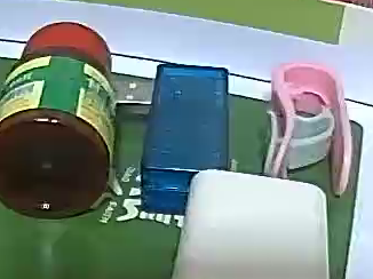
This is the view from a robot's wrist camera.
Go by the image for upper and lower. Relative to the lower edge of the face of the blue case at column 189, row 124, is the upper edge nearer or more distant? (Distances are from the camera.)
More distant.

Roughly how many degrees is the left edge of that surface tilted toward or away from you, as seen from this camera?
5° toward me.

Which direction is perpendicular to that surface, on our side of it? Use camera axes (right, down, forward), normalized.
(0.04, -0.79, -0.61)

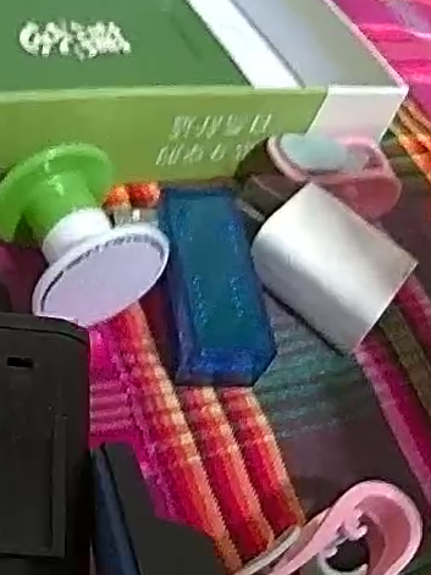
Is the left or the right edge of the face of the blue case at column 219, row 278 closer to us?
The left edge.

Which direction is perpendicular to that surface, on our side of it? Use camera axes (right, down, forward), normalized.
(0.33, -0.59, -0.73)

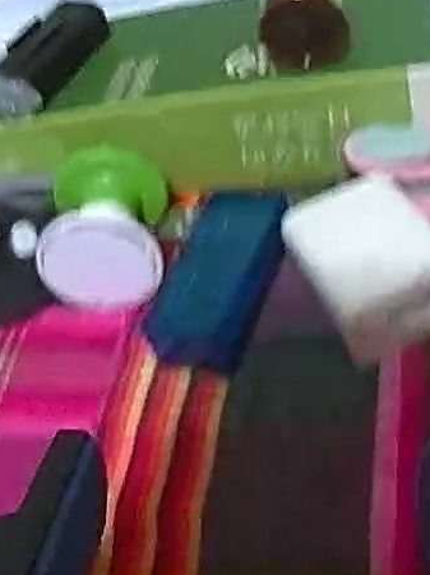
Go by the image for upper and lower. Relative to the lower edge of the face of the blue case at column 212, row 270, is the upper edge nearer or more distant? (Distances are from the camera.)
More distant.

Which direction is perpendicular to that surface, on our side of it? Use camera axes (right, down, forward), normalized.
(-0.27, -0.64, -0.72)

